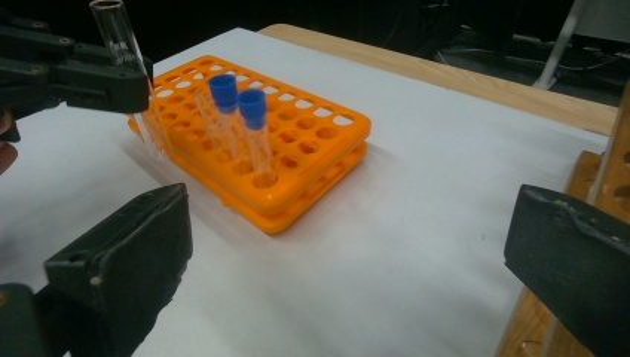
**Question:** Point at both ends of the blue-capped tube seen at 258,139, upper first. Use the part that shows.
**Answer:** 250,89 and 266,187

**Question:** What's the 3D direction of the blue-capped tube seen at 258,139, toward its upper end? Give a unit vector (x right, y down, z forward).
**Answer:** (0.00, -0.67, -0.75)

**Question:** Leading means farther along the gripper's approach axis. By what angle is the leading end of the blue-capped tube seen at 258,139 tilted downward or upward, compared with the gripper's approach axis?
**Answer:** 60° down

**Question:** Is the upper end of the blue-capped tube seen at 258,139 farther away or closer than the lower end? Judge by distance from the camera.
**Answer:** closer

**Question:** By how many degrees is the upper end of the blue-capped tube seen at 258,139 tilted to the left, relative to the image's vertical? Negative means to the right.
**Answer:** 9

